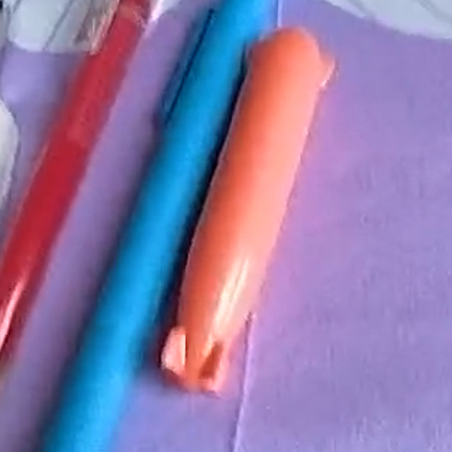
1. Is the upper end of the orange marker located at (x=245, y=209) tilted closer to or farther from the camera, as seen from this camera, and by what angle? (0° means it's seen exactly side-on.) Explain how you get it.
Ends: upper (x=303, y=30); lower (x=186, y=387)
Axis, lower to upper (right, down, forward): x=0.29, y=-0.87, z=0.39
Result: Farther from the camera by 25°.
